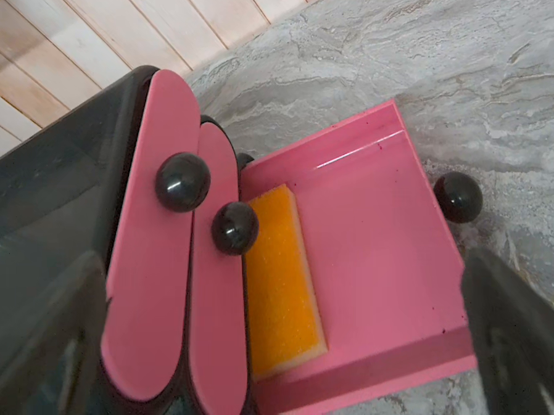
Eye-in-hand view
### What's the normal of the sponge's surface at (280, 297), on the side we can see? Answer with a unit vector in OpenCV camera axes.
x=-0.50, y=-0.42, z=-0.76

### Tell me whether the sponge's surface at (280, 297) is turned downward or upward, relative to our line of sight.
Upward

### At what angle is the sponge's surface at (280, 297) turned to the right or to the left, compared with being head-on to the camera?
31° to the left

